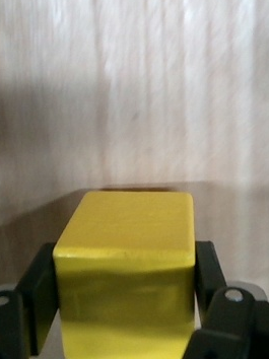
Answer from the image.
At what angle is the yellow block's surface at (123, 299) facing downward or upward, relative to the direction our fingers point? Down by 8 degrees.
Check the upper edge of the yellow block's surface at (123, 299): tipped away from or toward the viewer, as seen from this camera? Toward.
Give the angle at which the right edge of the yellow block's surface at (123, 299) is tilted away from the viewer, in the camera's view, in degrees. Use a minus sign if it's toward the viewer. -10
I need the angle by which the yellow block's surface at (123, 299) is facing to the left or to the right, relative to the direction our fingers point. Left by 5 degrees.
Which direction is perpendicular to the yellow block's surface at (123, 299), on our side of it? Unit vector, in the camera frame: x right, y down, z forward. [-0.11, 0.40, -0.91]
